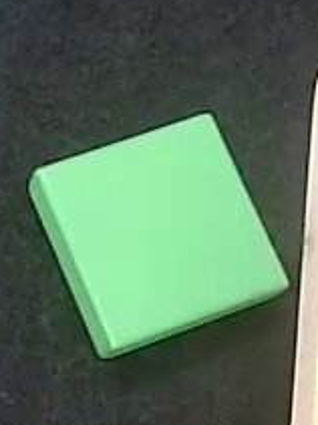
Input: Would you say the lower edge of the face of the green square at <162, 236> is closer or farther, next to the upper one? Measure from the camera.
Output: Closer
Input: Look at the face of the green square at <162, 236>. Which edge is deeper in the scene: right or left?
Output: The right edge
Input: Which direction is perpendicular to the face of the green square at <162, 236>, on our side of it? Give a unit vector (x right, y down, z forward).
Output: (0.32, -0.33, -0.89)
